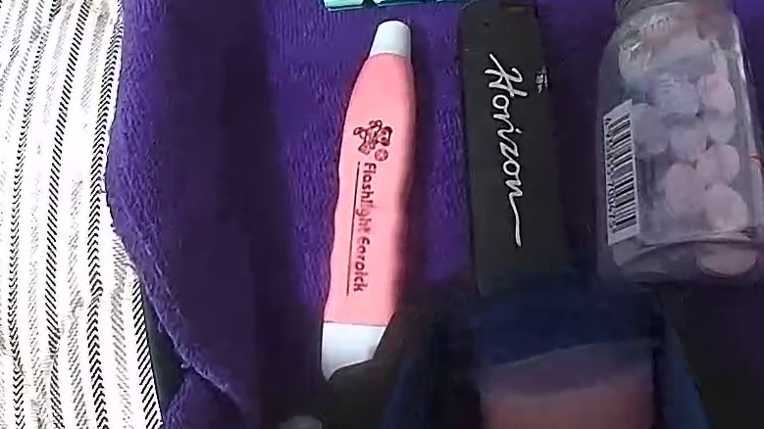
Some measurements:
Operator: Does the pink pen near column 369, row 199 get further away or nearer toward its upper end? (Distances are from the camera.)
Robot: further away
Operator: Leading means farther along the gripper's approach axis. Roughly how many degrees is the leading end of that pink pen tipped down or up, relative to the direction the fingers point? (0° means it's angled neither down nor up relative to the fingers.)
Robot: up by 51°
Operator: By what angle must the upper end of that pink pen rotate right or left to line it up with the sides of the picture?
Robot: turn it left by 6°
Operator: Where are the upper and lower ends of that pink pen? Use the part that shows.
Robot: column 393, row 20 and column 356, row 379
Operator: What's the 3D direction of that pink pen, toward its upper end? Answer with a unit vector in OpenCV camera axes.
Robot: x=0.09, y=-0.95, z=0.31
